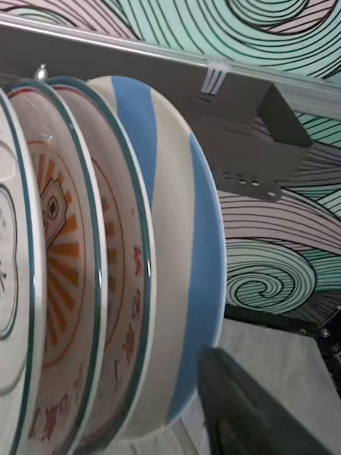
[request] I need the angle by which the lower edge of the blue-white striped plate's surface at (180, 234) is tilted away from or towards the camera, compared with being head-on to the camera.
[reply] Away by 1°
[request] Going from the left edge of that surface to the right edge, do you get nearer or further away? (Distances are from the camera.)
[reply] Nearer
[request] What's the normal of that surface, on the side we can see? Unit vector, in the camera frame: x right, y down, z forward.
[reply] (-0.69, 0.00, -0.72)
